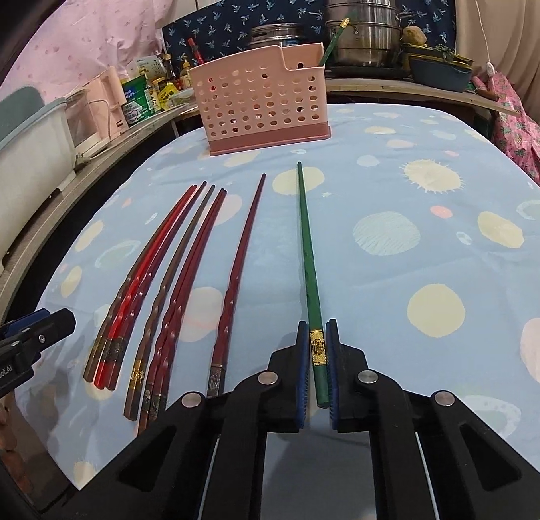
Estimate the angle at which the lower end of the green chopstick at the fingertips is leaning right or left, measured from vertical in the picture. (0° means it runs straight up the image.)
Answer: 6 deg right
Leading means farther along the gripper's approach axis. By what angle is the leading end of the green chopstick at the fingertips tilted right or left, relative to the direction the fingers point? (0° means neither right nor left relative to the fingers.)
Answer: 7 deg left
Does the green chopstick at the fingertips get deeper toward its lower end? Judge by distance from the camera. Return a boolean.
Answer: false
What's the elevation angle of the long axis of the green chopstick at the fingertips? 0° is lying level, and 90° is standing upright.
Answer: 2 deg
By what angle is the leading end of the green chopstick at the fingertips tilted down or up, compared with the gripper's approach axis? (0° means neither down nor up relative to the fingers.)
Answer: 32 deg up
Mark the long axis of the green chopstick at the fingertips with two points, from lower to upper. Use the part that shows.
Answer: (324, 408) and (299, 161)
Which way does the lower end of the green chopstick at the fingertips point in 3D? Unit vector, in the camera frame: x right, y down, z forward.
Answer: x=-0.04, y=0.70, z=-0.71
